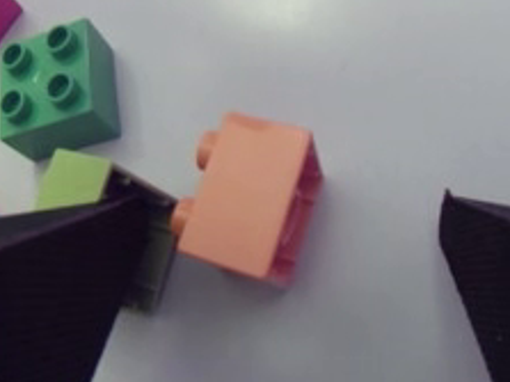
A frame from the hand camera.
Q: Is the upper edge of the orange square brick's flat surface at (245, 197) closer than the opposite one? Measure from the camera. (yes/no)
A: no
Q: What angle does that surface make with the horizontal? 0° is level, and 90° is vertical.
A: 1 degree
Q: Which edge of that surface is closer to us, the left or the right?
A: right
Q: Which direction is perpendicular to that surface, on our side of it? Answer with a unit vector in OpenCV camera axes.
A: [-0.18, -0.26, -0.95]
